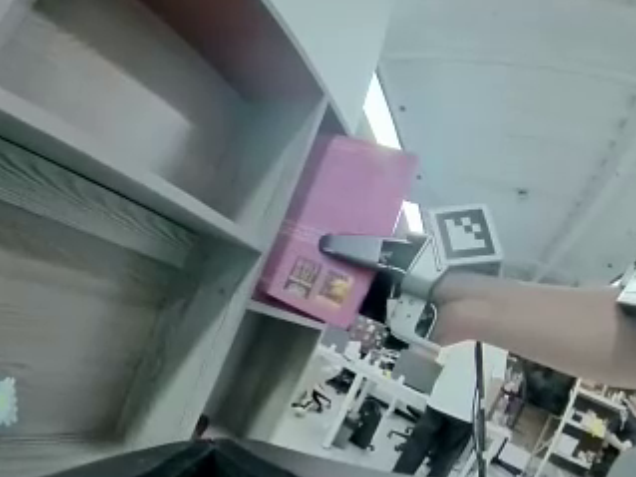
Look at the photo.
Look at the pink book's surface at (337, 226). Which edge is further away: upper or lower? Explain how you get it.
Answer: Normal (right, down, forward): (-0.13, -0.33, -0.94)
Result: upper
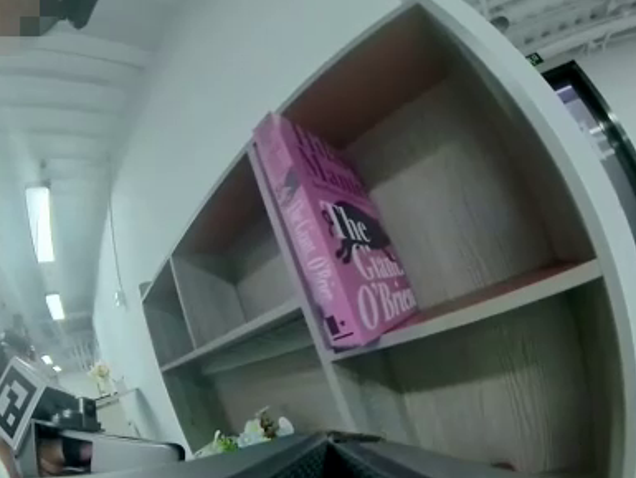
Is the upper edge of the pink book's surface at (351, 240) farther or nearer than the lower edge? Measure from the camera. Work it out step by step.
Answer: Normal (right, down, forward): (0.72, -0.48, -0.51)
Result: farther
